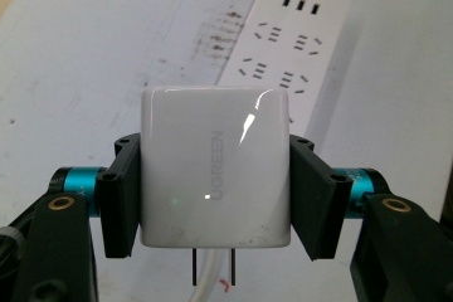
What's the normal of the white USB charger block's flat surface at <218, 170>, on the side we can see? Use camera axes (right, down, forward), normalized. (0.11, -0.07, -0.99)
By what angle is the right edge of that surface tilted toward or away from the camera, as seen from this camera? 5 degrees away
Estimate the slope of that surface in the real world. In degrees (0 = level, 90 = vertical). 13 degrees
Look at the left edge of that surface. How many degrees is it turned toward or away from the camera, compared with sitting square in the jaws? 2 degrees away
